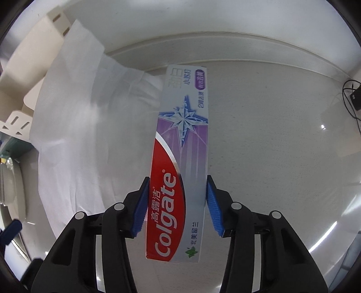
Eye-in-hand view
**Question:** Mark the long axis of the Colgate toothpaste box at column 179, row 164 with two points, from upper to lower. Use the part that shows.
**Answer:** column 185, row 65 and column 172, row 262

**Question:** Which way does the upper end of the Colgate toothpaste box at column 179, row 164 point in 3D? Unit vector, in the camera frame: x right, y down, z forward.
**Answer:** (0.06, -0.95, 0.30)

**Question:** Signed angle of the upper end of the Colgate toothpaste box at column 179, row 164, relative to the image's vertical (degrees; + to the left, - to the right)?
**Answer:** -4

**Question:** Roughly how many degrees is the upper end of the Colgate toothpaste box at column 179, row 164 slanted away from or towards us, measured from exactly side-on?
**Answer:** 18° away from us

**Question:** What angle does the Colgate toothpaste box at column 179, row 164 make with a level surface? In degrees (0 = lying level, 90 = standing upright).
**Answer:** 6°

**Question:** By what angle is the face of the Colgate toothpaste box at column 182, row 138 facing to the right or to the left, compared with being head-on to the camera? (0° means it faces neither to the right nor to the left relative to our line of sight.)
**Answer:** 2° to the right

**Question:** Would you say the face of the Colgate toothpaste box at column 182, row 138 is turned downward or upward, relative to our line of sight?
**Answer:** upward

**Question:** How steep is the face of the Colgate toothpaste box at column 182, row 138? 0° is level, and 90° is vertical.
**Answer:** 6°

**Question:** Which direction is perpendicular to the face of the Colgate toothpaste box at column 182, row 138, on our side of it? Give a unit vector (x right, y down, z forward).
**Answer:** (0.02, -0.28, -0.96)

